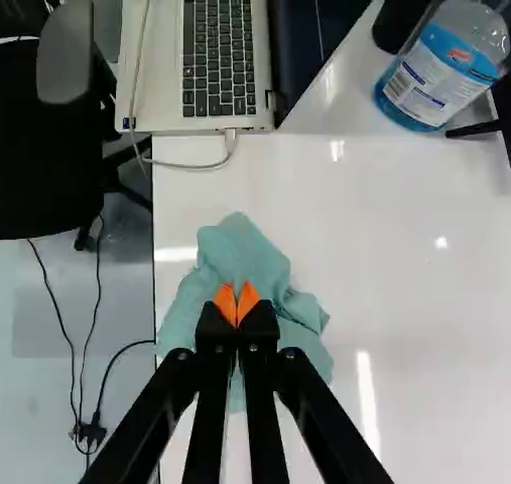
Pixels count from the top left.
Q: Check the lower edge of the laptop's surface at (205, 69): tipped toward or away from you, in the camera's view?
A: toward
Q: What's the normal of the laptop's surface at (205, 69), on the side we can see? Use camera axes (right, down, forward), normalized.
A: (0.09, -0.17, -0.98)
